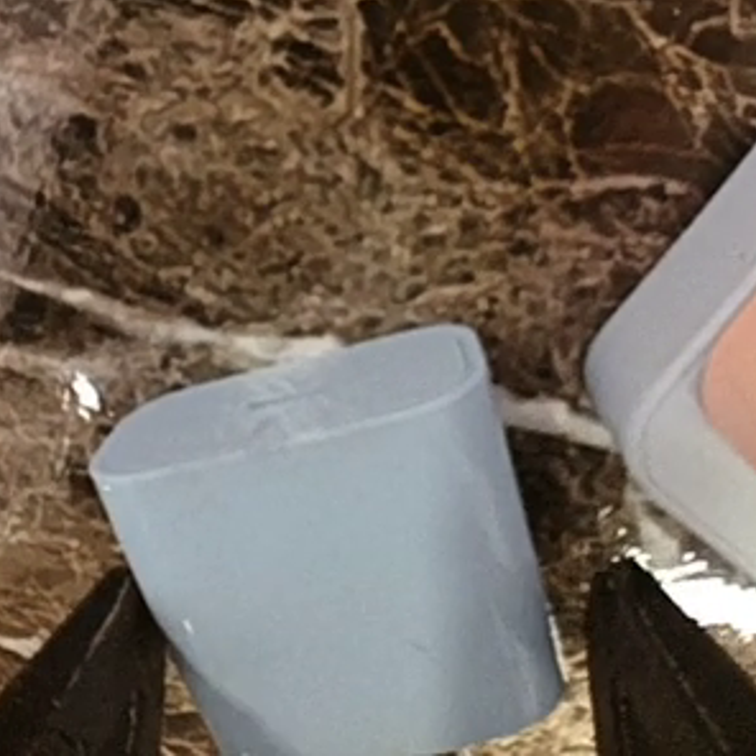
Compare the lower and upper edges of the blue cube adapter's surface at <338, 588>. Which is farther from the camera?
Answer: lower
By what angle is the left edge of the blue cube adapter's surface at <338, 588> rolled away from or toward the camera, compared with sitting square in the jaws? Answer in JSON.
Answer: {"direction": "away", "degrees": 2}
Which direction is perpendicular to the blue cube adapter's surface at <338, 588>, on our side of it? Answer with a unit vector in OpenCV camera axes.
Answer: [-0.03, 0.28, -0.96]
